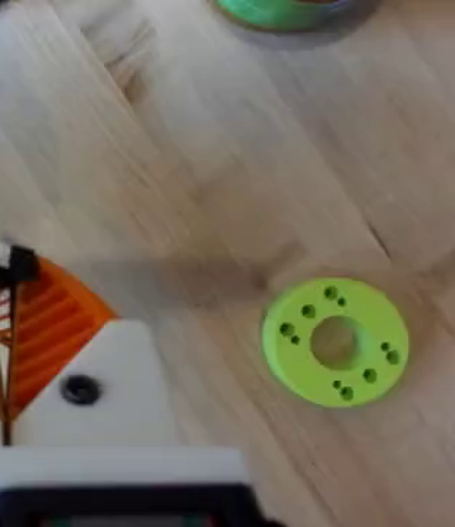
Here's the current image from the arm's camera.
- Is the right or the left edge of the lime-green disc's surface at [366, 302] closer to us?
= The left edge.
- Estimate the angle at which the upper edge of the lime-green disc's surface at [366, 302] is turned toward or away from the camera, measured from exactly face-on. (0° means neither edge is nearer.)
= 0 degrees.
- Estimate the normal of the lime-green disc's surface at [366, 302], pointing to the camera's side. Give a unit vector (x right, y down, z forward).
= (0.28, -0.06, -0.96)
